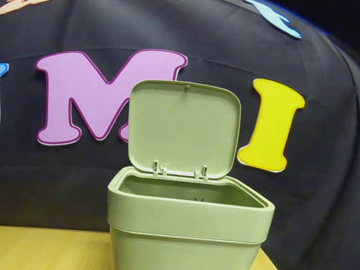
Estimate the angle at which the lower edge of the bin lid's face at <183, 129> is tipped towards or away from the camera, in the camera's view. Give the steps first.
Normal (right, down, forward): (0.10, 0.07, -0.99)
Result: 2° away from the camera
